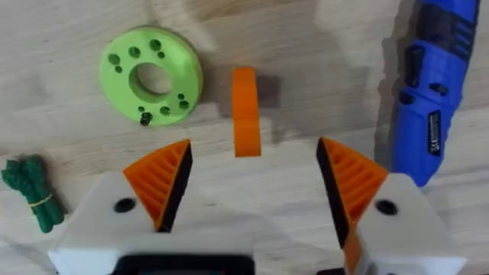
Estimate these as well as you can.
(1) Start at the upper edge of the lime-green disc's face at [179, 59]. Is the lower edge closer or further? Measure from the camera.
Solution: Further.
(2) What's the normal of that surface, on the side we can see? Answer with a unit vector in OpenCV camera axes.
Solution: (0.02, 0.51, -0.86)
